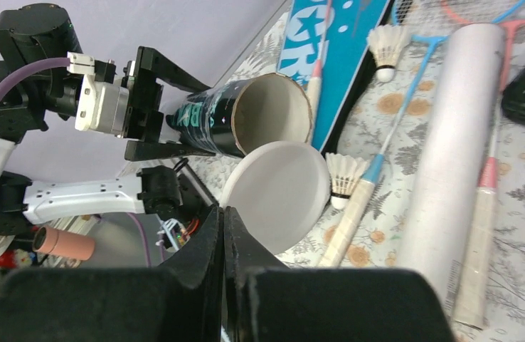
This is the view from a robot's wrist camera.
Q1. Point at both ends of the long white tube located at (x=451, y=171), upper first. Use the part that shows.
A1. (x=480, y=23) and (x=424, y=306)

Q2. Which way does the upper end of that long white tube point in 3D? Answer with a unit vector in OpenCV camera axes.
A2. [0.30, -0.92, 0.25]

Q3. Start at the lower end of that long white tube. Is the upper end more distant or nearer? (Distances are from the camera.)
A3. more distant

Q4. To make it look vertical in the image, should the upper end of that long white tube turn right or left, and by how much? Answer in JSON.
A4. {"turn": "left", "degrees": 11}

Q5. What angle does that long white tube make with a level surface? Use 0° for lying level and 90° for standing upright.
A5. 0 deg

